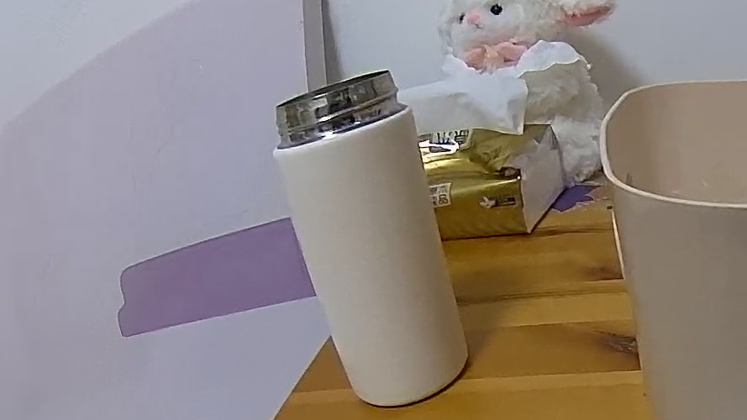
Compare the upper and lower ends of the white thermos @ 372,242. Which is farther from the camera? the lower end
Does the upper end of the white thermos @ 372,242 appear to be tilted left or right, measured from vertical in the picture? left
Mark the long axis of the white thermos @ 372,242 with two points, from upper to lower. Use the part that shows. 336,81 and 419,402
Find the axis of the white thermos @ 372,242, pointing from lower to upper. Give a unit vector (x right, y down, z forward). x=-0.26, y=-0.93, z=-0.28
